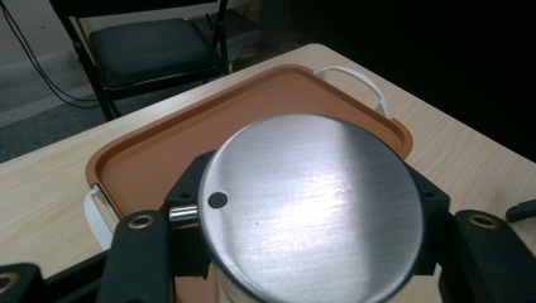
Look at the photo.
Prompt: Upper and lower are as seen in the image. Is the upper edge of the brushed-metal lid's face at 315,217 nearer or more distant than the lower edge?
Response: more distant

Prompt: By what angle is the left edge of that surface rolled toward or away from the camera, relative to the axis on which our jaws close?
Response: 0°

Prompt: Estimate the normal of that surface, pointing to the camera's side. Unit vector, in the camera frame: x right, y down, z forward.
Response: x=0.00, y=-0.65, z=-0.76

